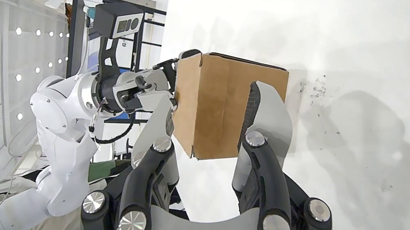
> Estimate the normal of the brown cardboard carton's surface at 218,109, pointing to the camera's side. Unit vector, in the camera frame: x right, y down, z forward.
[0.21, 0.27, -0.94]
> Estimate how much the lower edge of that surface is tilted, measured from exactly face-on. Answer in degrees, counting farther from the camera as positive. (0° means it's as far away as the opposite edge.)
14
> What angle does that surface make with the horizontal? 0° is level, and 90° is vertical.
80 degrees
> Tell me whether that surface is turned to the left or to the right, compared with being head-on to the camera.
to the right
